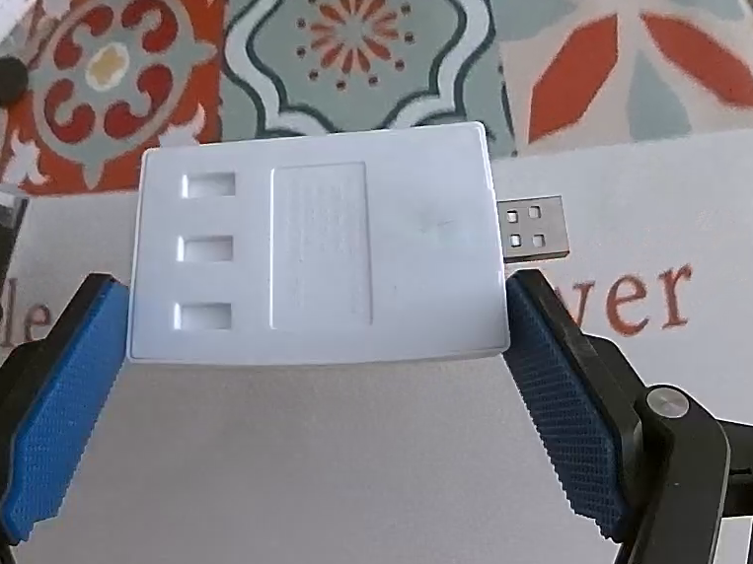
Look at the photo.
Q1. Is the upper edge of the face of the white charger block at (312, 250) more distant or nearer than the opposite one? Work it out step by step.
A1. Normal (right, down, forward): (-0.07, -0.19, -0.98)
Result: More distant

